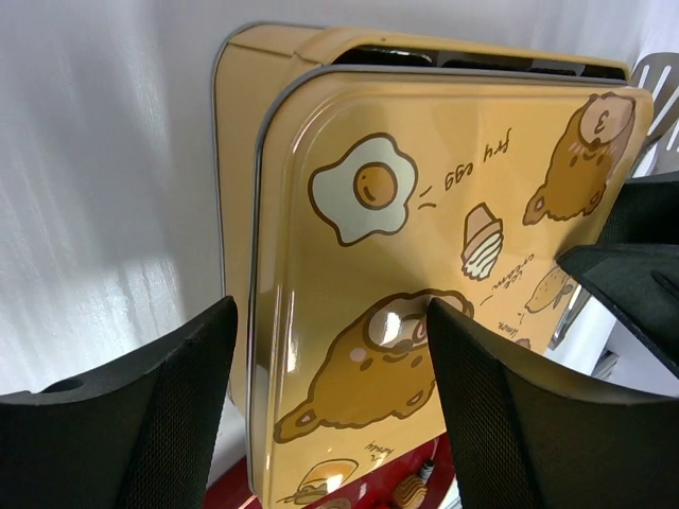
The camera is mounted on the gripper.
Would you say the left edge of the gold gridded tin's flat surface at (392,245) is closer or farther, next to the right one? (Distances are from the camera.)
Closer
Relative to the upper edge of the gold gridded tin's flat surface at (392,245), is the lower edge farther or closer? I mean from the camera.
Farther
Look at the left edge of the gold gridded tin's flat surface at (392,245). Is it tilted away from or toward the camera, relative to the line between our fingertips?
Toward
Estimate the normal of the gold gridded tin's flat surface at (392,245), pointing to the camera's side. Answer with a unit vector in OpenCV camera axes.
(0.52, 0.48, -0.70)
